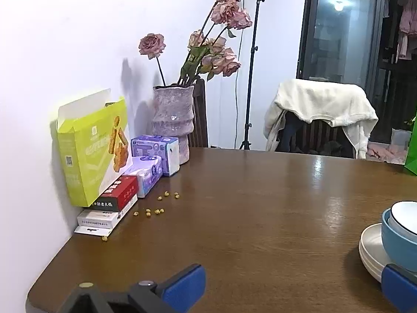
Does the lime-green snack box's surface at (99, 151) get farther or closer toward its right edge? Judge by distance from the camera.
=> farther
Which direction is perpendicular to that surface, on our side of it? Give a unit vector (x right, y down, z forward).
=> [0.97, 0.09, -0.23]
